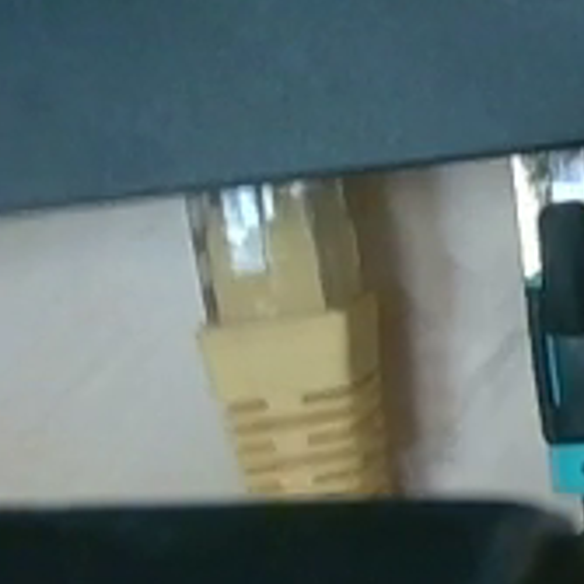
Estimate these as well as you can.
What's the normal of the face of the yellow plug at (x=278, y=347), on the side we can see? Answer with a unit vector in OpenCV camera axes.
[-0.29, 0.16, -0.94]
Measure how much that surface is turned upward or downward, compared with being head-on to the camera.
12 degrees down.
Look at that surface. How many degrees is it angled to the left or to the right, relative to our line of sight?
18 degrees left.
